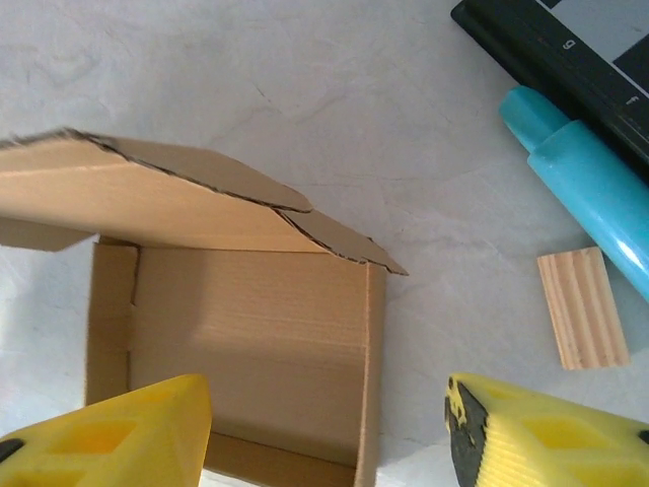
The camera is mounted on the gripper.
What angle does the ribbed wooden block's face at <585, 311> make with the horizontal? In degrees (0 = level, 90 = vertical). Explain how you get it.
Normal (right, down, forward): x=-0.40, y=-0.07, z=-0.91
Up: x=-0.37, y=-0.08, z=-0.93
Result: 2°
